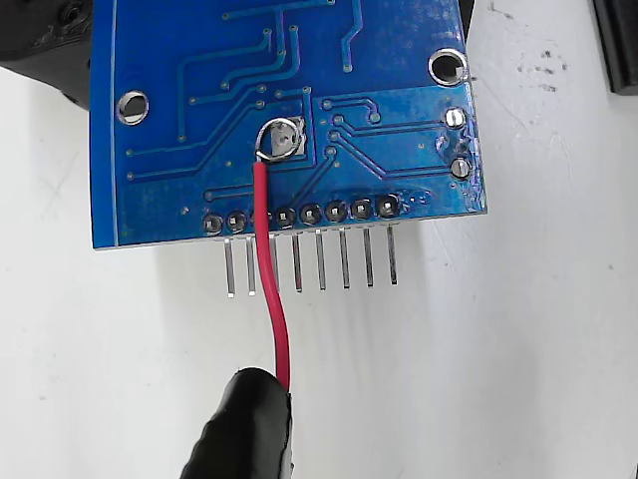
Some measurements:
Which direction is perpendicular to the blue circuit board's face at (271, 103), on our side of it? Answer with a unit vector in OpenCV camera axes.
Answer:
[-0.14, -0.06, -0.99]
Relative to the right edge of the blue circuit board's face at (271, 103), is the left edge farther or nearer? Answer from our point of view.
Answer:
farther
